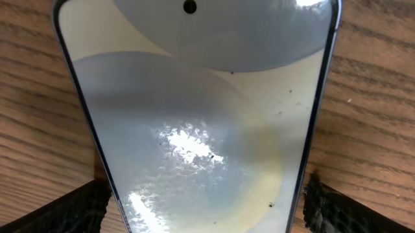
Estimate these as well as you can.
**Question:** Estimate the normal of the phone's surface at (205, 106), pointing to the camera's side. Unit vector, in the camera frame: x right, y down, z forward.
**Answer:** [-0.02, 0.46, -0.89]

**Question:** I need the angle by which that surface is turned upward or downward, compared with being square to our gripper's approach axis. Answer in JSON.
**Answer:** {"direction": "down", "degrees": 2}

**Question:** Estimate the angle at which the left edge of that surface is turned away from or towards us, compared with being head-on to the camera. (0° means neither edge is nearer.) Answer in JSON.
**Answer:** {"direction": "away", "degrees": 2}

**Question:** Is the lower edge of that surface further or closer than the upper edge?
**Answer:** Further.

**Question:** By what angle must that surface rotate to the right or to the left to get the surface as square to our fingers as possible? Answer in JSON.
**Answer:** {"turn": "right", "degrees": 1}

